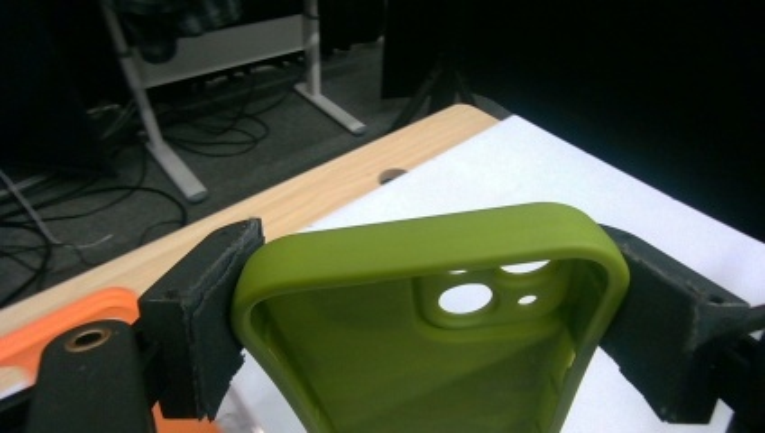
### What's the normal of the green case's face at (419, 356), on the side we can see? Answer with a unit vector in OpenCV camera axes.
[0.03, 0.60, -0.80]

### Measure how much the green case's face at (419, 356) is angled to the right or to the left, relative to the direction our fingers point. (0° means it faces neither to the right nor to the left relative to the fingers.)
2 deg right

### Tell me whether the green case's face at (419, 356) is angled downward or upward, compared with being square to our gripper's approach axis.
down

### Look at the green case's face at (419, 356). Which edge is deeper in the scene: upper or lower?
lower

